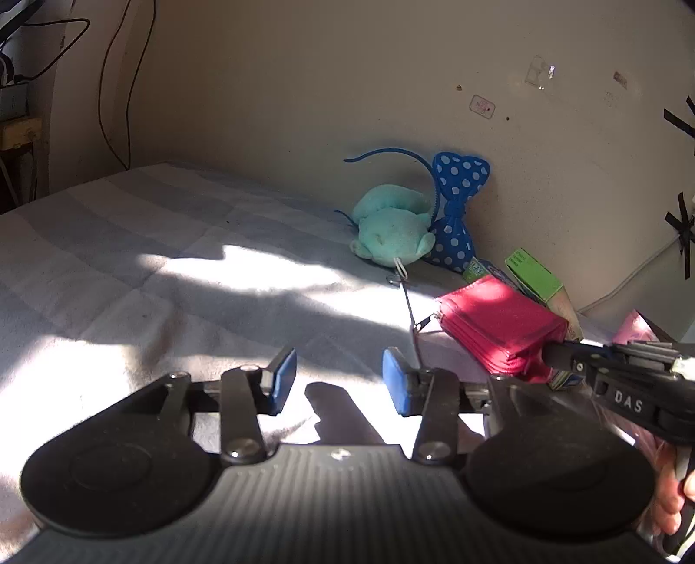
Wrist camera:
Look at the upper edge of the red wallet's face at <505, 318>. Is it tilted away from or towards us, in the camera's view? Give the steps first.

Normal (right, down, forward): [-0.23, -0.86, -0.46]
Result: away

